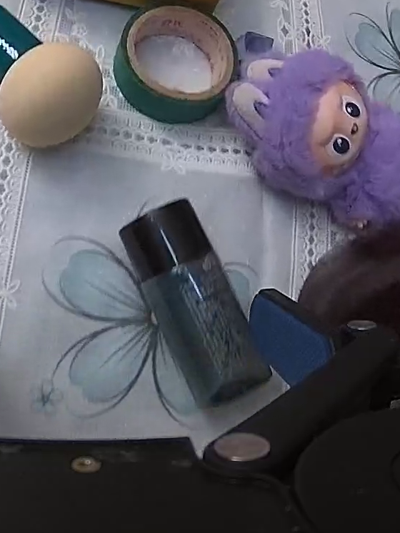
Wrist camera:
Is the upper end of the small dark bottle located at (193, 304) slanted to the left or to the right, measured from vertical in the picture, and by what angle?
left by 21°
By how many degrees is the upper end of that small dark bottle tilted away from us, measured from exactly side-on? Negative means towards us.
-5
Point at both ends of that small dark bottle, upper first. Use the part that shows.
(156, 208) and (229, 400)
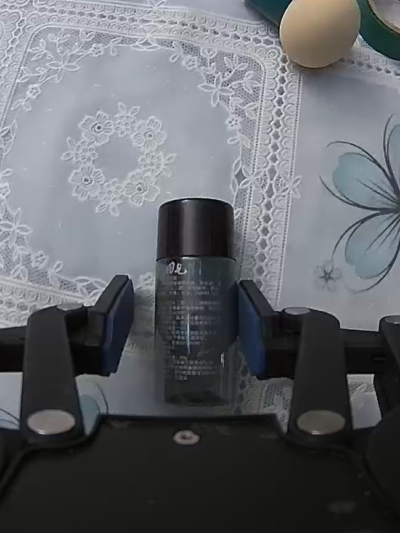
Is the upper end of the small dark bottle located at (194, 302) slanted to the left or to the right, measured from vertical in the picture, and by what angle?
right by 2°
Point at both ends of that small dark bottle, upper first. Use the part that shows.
(197, 198) and (190, 405)
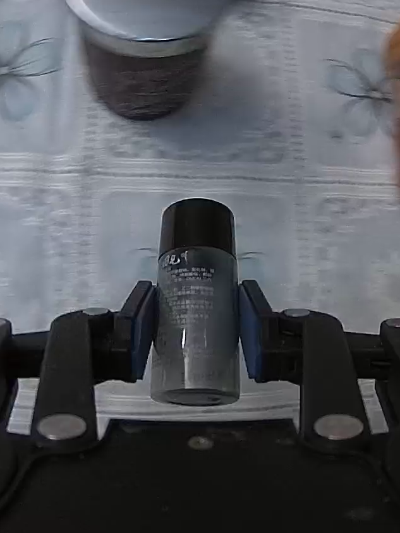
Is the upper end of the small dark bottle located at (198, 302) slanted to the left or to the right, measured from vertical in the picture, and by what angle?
0°
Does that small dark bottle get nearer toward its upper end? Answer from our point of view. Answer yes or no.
no
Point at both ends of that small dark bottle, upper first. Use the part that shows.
(198, 198) and (199, 405)
